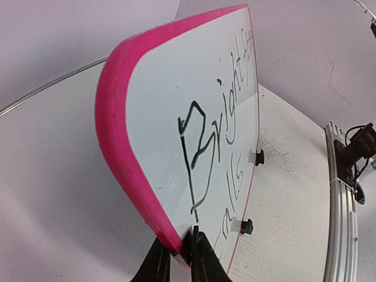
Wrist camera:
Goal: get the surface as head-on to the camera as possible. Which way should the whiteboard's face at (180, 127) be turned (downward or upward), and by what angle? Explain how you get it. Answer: Normal (right, down, forward): x=0.90, y=0.05, z=-0.42
Result: turn it 2° upward
